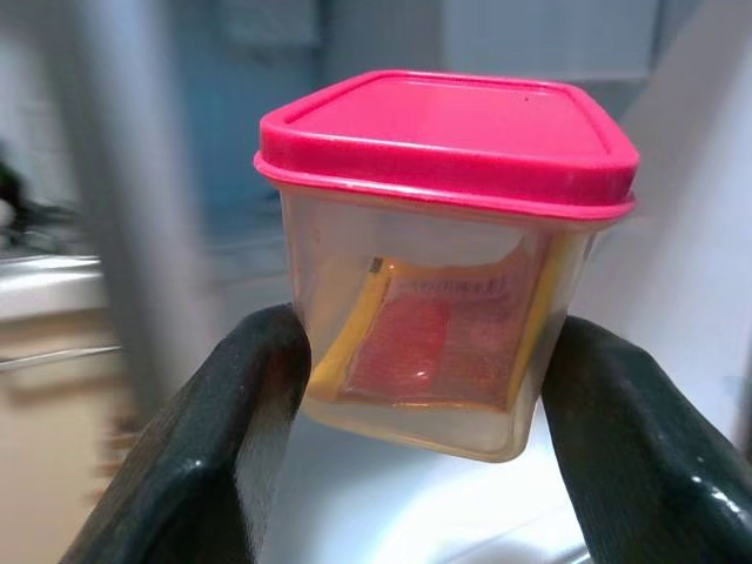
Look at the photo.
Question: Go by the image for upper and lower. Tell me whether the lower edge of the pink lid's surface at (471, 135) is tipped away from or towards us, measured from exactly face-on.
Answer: Towards

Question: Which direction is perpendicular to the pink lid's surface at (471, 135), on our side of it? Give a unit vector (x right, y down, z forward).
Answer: (0.03, -0.86, -0.51)

